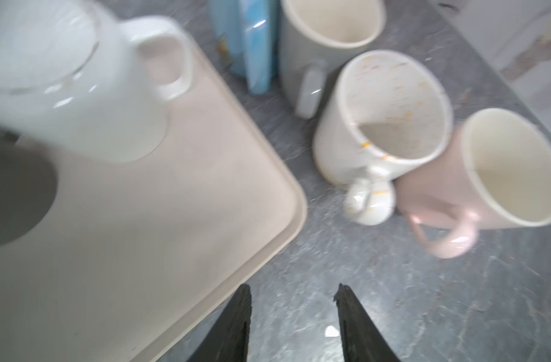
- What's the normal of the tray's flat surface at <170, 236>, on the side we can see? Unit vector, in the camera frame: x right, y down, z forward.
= x=0.06, y=-0.28, z=-0.96
